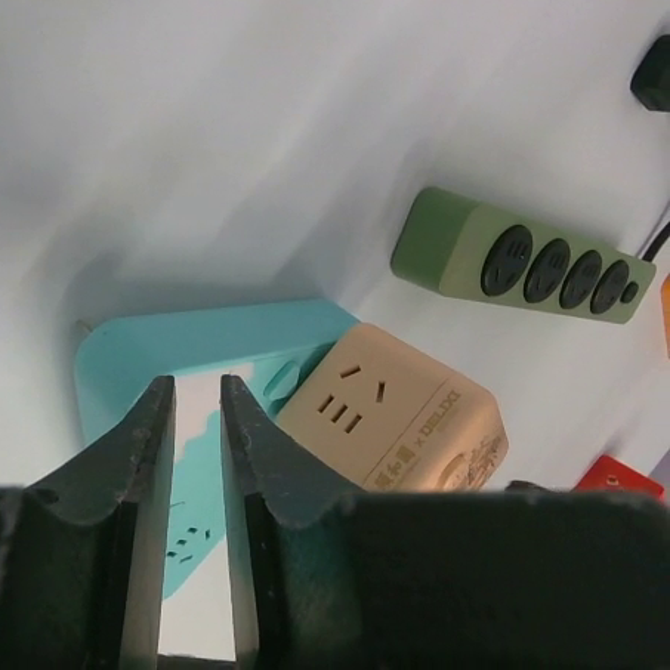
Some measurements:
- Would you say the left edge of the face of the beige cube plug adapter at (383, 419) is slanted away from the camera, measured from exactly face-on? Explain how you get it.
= Normal (right, down, forward): [-0.36, -0.40, -0.84]
Result: yes
